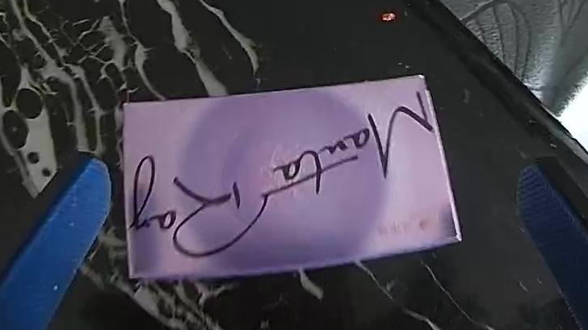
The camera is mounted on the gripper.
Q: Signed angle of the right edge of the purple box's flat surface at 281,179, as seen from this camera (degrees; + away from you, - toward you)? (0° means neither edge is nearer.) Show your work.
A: Normal (right, down, forward): x=0.03, y=-0.21, z=-0.98
Result: 0
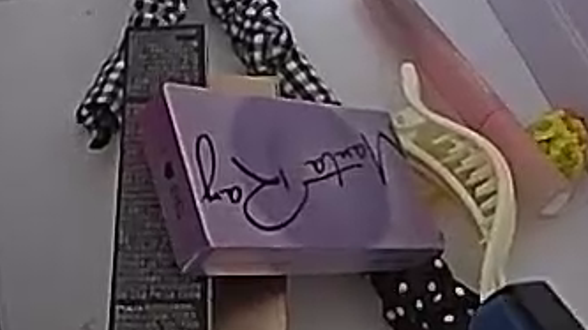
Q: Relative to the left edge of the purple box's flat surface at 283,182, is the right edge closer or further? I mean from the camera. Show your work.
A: Normal (right, down, forward): x=0.59, y=-0.51, z=-0.63
Result: Further.
